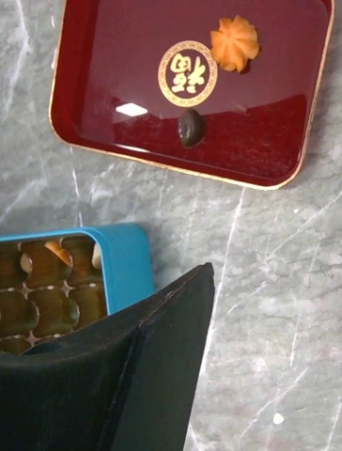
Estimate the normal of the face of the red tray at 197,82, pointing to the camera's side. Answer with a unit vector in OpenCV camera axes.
x=-0.50, y=0.07, z=-0.86
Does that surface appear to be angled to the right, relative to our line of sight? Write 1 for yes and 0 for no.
0
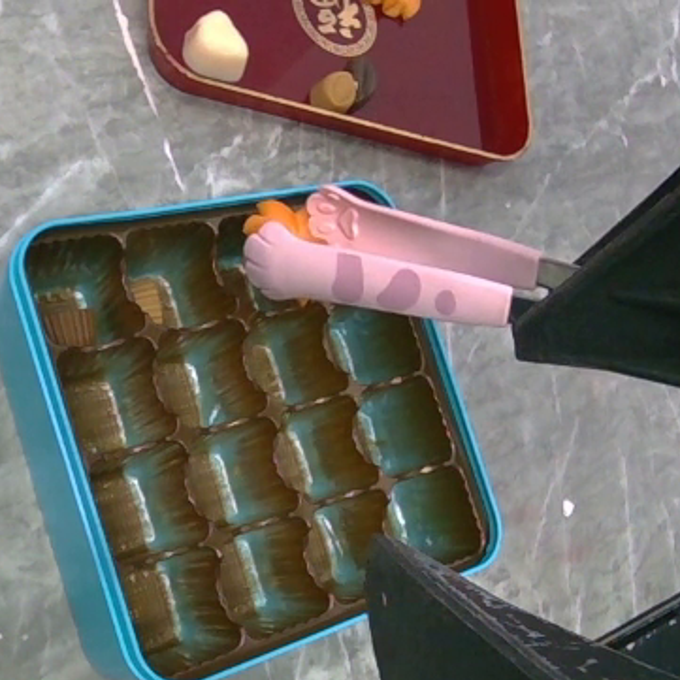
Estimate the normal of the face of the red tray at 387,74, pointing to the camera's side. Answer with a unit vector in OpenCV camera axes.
x=0.56, y=-0.30, z=-0.77
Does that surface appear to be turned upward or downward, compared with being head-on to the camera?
Upward
